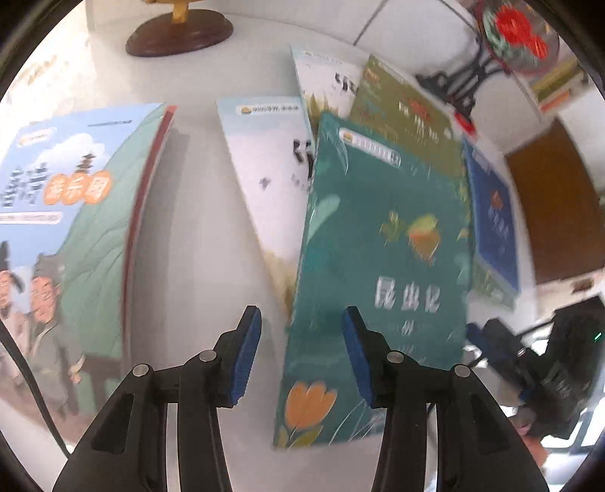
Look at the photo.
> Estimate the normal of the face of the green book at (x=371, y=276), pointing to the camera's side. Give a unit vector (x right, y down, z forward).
(0.33, -0.19, -0.92)
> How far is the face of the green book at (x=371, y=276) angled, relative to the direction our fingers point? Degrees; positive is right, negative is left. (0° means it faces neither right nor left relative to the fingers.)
20
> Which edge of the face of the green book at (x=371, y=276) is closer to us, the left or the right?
Left
